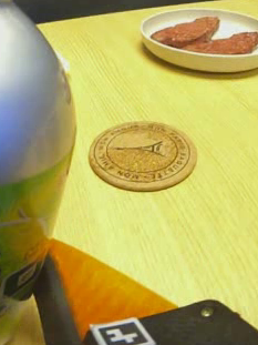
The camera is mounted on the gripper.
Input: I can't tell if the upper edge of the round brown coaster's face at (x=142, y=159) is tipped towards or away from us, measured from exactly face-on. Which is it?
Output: away
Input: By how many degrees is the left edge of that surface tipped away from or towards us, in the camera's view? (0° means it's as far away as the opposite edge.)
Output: towards by 6°
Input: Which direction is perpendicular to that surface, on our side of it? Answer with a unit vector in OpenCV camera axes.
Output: x=0.06, y=-0.72, z=-0.69
